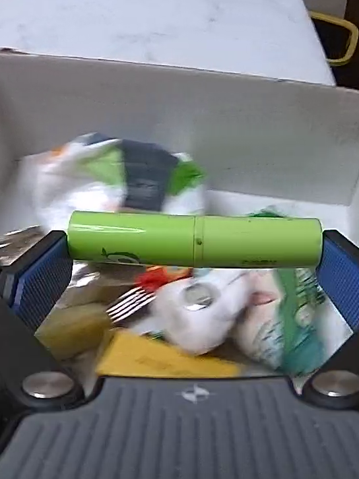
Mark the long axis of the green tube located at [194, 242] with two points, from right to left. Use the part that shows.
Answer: [321, 244] and [67, 233]
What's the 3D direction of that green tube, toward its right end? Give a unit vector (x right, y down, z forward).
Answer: x=1.00, y=0.05, z=-0.05
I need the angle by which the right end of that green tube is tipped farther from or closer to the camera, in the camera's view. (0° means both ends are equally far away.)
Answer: 1° closer to the camera
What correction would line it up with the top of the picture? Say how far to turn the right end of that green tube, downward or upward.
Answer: turn it 3° upward
